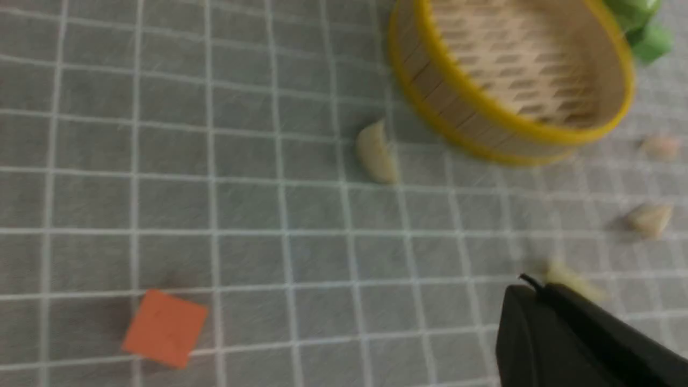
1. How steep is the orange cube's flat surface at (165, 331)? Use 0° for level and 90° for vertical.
4 degrees
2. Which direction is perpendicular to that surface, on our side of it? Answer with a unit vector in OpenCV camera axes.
(0.34, -0.28, -0.90)
